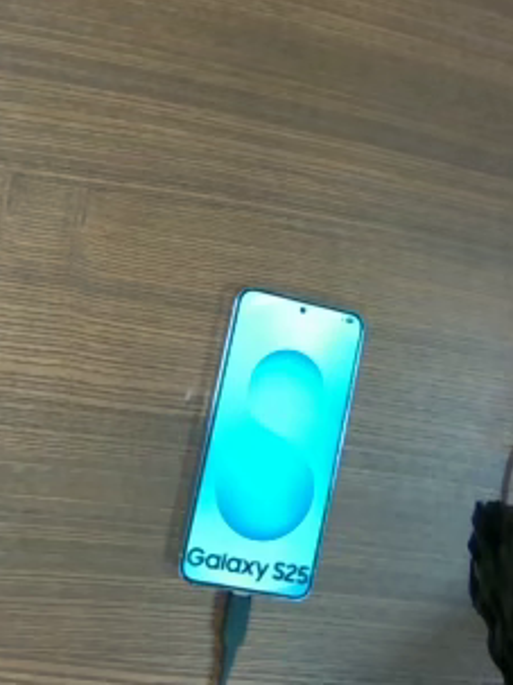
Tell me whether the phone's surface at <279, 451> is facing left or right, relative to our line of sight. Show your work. Normal (right, down, forward): x=0.33, y=0.03, z=-0.94
Result: right
